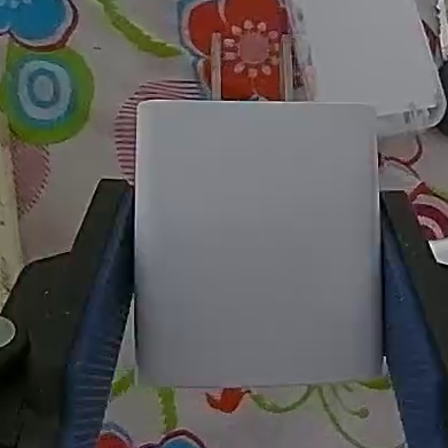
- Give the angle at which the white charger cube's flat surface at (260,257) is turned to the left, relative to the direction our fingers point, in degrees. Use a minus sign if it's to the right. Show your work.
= Normal (right, down, forward): x=-0.02, y=-0.03, z=-1.00
Fingers: x=0.02, y=-0.53, z=0.85
Result: 0
